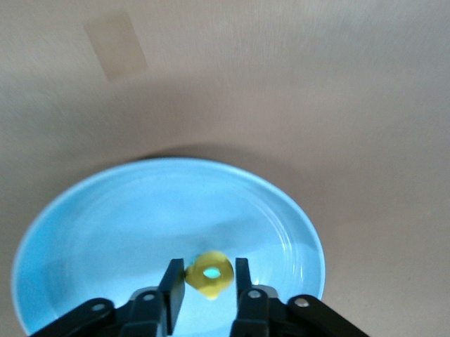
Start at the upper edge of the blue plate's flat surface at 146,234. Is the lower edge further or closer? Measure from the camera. further
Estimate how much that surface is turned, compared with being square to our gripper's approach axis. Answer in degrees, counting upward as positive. -17
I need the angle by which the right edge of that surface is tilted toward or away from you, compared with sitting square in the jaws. away by 7°
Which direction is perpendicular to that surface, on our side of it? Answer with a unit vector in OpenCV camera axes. [0.12, 0.36, -0.92]
